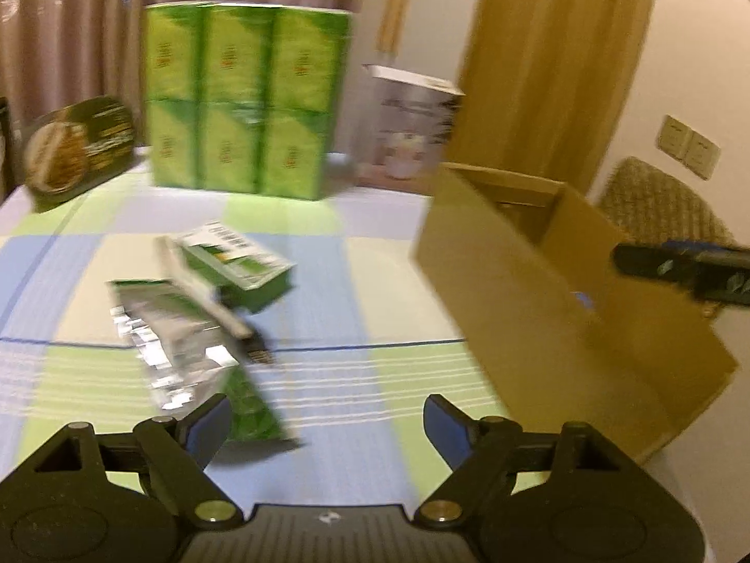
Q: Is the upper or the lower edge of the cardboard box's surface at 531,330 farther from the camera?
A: Lower
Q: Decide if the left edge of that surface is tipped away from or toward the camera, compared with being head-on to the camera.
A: Away
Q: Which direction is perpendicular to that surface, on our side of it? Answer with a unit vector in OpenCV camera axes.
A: (-0.92, 0.07, -0.39)
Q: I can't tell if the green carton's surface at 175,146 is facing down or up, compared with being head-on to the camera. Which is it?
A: Down
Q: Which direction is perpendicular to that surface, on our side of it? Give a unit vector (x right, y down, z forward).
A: (0.09, 0.63, -0.77)
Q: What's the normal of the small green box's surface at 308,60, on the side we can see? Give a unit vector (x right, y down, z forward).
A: (0.10, 0.65, -0.75)
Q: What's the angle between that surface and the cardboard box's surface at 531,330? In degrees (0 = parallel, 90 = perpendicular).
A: 76°
